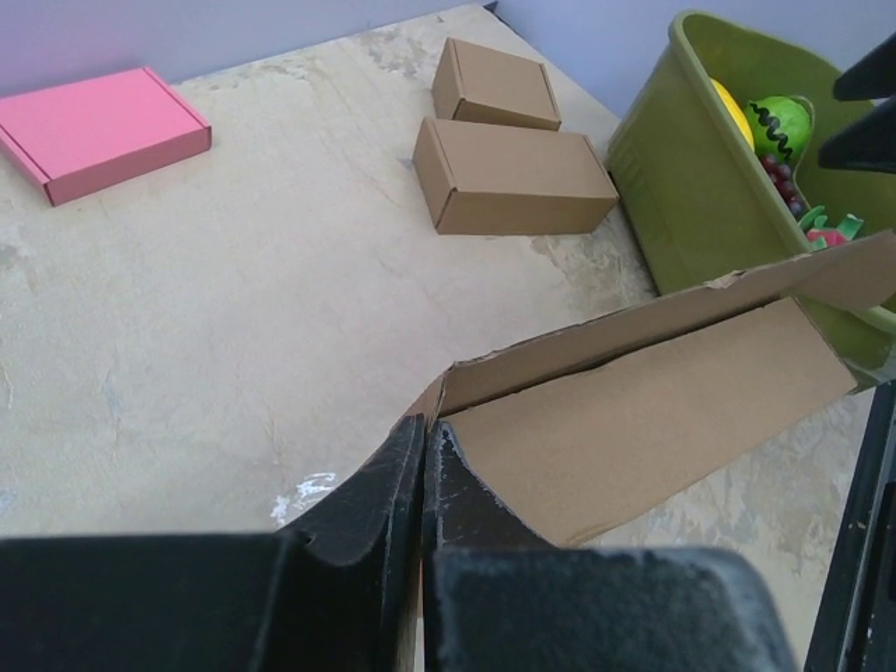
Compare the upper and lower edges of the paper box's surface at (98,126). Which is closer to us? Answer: lower
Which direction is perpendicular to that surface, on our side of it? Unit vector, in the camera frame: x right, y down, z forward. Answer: [0.34, -0.49, -0.80]
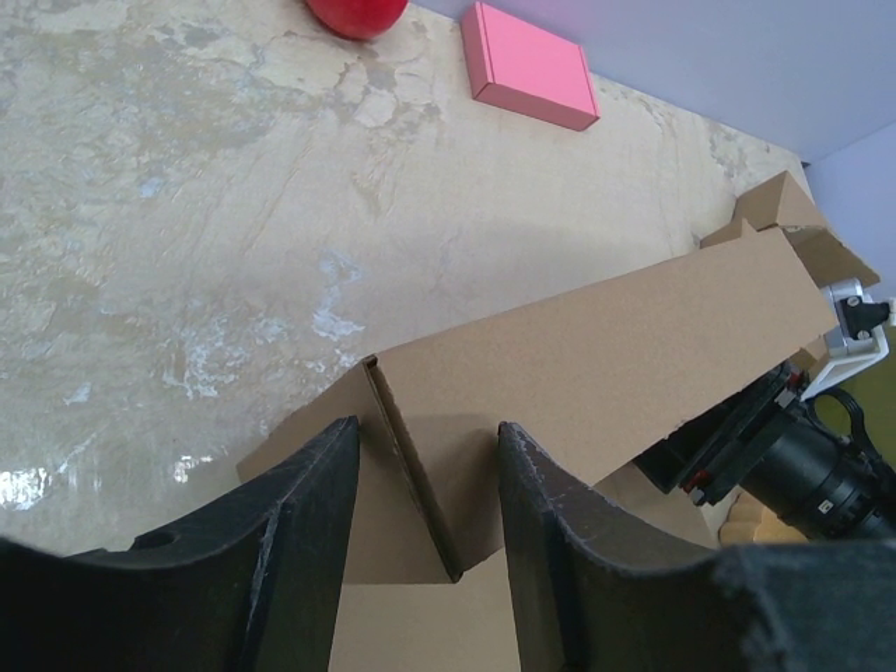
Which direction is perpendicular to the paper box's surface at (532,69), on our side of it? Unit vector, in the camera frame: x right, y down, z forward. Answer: [0.51, -0.27, -0.81]
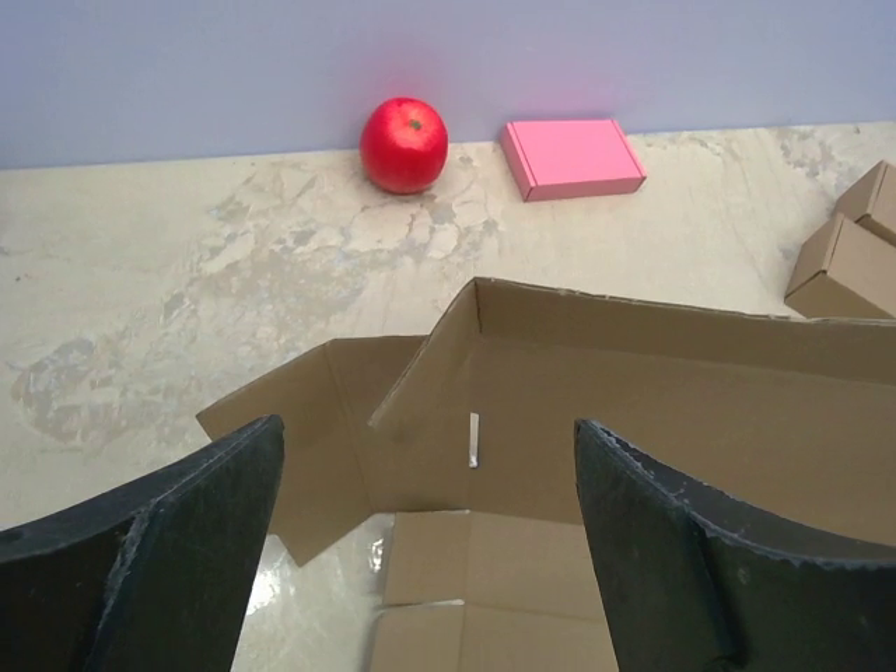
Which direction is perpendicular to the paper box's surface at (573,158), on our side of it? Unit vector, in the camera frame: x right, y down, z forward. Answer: [0.20, -0.43, -0.88]
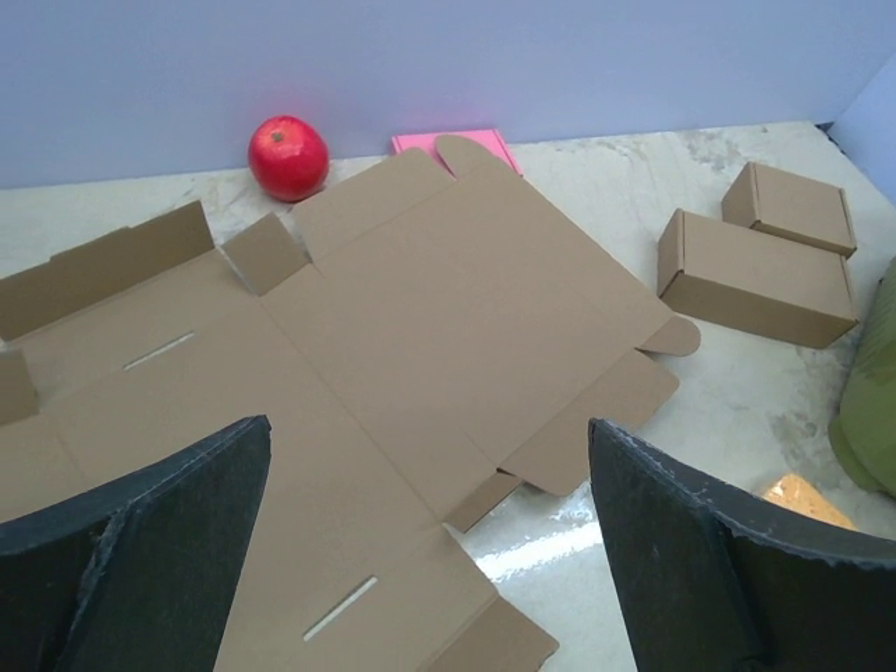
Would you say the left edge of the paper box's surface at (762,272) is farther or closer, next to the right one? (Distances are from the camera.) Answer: closer
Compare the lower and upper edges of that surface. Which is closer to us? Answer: lower
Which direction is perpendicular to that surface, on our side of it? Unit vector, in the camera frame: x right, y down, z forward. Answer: [0.13, -0.54, -0.83]
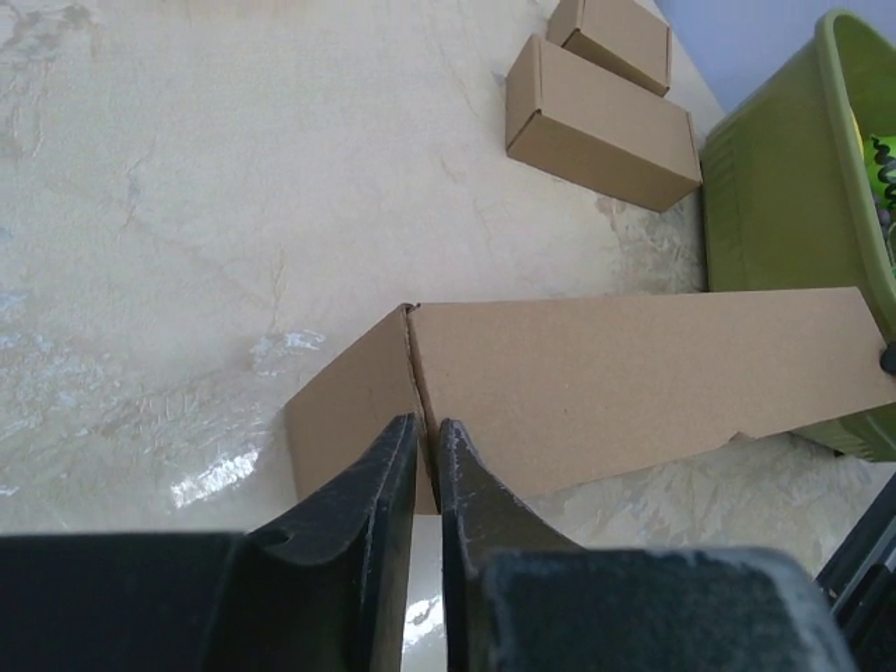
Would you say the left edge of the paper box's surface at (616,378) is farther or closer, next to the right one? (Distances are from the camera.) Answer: closer
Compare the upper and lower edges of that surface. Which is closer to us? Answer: lower
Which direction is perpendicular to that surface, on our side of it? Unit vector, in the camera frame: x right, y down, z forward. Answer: [0.39, -0.37, -0.84]
